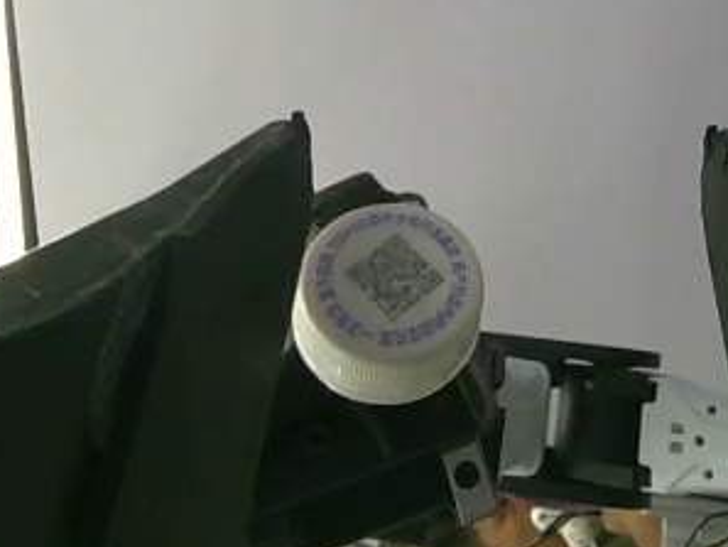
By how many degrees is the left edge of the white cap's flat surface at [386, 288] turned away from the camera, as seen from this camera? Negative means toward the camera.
-3
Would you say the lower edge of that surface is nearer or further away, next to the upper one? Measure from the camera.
Nearer.
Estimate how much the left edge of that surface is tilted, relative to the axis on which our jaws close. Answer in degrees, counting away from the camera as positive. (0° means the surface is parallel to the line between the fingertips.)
-9
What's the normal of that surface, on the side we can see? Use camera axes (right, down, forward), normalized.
[0.03, -0.49, -0.87]
